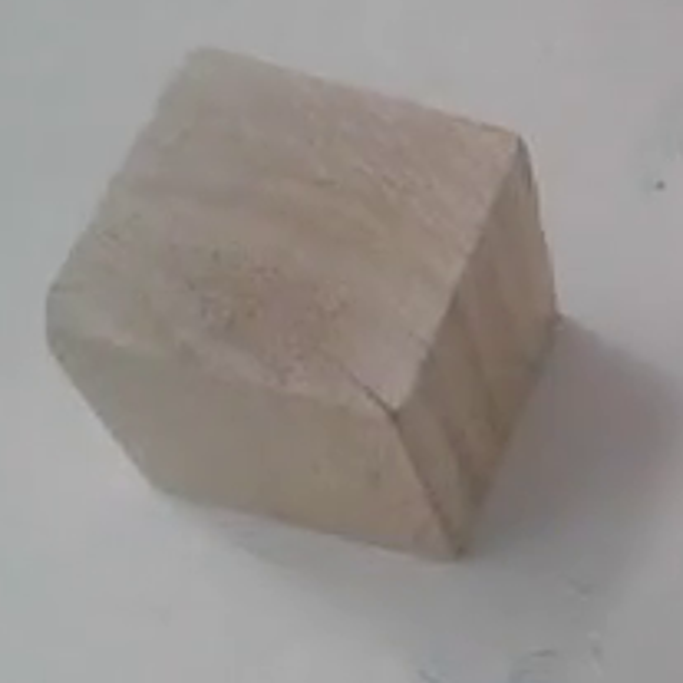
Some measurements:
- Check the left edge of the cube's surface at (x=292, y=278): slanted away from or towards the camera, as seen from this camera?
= Away from the camera.
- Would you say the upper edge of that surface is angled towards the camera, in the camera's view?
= No.
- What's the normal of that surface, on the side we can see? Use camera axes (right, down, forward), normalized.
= x=-0.20, y=-0.55, z=-0.81
